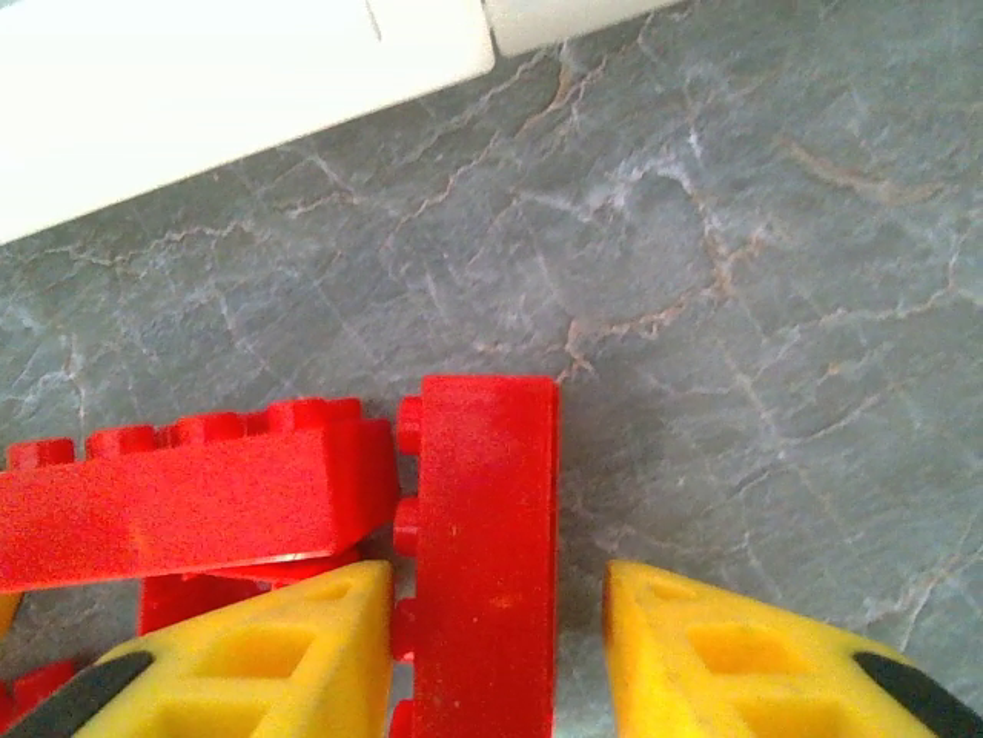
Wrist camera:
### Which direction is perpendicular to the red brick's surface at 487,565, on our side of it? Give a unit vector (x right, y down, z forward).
(-0.17, -0.04, -0.98)

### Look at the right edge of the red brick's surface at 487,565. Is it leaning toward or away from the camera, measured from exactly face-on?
toward the camera

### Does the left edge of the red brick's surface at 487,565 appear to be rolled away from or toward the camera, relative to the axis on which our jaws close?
away from the camera

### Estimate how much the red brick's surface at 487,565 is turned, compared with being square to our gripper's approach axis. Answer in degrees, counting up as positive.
29

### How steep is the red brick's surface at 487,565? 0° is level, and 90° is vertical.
1°

